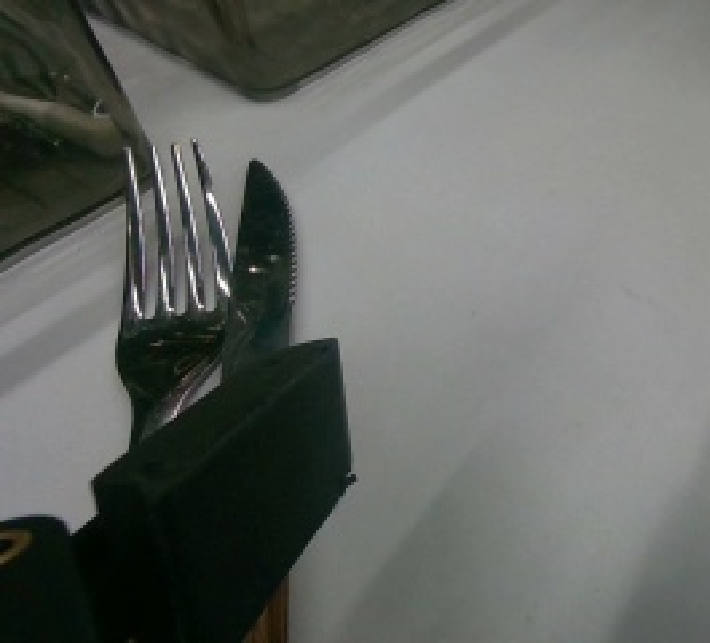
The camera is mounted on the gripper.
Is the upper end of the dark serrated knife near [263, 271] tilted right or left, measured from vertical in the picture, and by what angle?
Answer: Right by 4°.
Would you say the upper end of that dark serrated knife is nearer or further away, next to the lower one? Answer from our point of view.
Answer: Further away.
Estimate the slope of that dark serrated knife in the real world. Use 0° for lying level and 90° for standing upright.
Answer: 0°.
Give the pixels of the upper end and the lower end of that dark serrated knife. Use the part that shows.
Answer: [270, 164] and [256, 377]
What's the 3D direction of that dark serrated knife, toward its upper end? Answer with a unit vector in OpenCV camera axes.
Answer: (-0.04, -0.80, 0.59)
